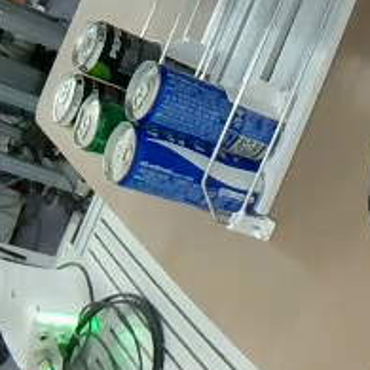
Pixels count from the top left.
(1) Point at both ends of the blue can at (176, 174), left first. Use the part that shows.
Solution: (104, 152) and (250, 195)
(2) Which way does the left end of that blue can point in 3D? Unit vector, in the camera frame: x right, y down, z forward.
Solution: [-0.83, -0.23, -0.51]
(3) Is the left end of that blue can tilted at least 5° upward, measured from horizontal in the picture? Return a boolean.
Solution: True
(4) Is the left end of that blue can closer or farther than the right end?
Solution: Closer.
